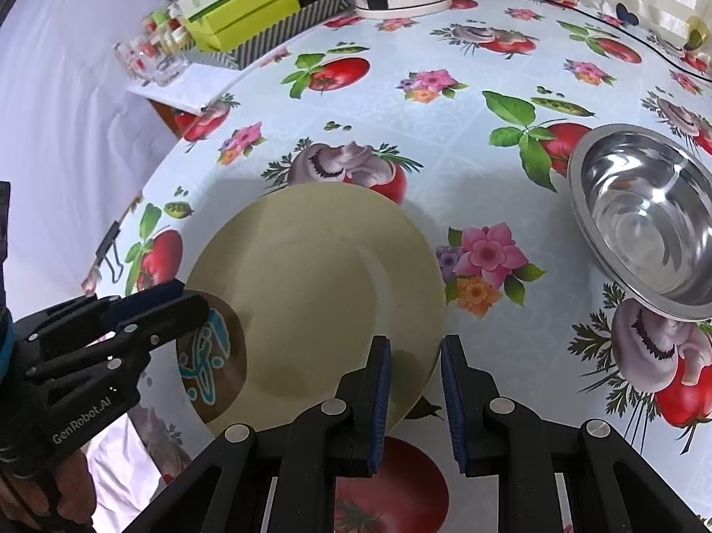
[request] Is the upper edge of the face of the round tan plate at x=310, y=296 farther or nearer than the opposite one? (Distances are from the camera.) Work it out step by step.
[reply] Normal (right, down, forward): x=-0.35, y=-0.32, z=-0.88
Result: farther
